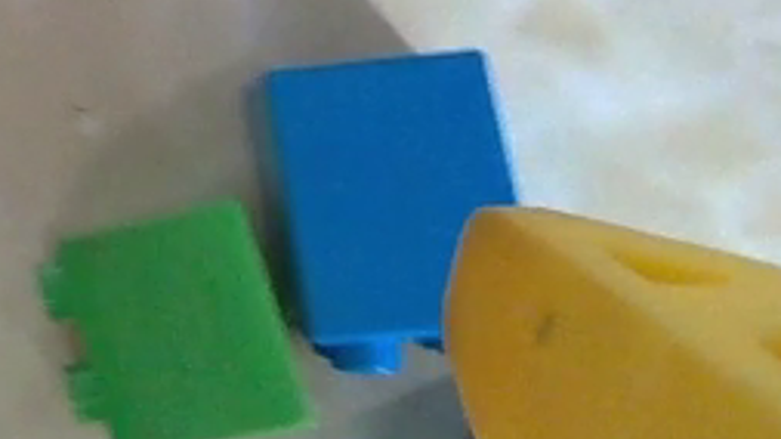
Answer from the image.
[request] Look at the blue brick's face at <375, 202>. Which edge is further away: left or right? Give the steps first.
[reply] Normal (right, down, forward): x=0.22, y=-0.01, z=-0.97
Result: The right edge
